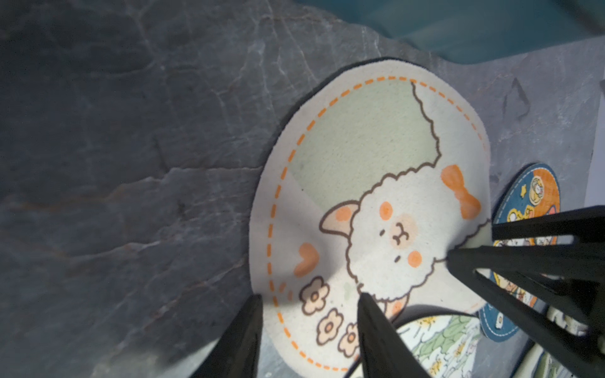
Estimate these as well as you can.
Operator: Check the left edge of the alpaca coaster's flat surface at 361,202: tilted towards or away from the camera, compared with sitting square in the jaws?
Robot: towards
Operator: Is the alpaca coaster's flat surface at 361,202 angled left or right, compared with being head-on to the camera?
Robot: right
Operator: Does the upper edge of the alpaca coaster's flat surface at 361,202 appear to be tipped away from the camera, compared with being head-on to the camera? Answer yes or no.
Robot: no
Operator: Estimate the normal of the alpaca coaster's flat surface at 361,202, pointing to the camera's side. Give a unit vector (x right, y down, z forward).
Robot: [0.40, 0.15, -0.91]
